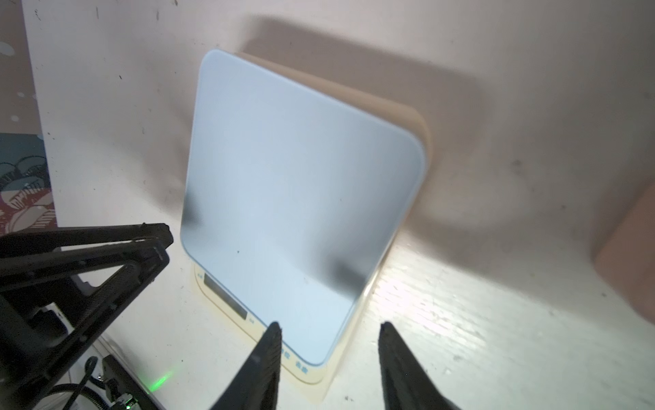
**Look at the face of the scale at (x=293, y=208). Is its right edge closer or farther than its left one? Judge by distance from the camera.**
closer

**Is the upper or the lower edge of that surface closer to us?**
upper

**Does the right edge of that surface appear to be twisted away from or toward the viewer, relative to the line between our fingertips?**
toward

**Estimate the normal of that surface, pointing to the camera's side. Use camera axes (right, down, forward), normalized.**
x=-0.44, y=0.19, z=-0.88

